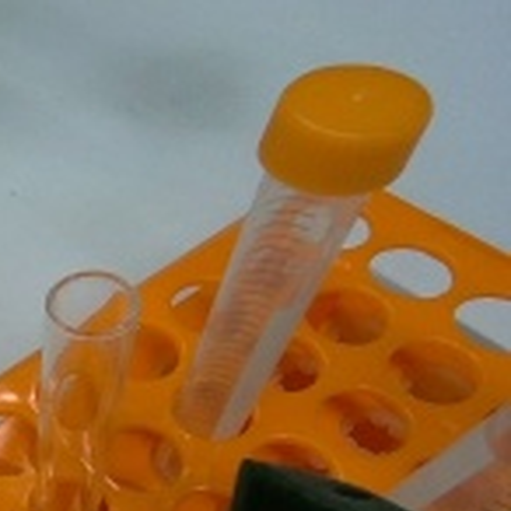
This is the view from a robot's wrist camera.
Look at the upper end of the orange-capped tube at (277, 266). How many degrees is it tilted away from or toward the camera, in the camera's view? toward by 45 degrees
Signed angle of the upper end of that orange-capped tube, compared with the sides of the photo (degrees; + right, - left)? 25
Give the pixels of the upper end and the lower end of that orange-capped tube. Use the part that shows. (371, 66) and (198, 435)
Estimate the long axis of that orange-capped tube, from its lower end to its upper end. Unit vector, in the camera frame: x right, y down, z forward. [0.23, -0.70, -0.68]
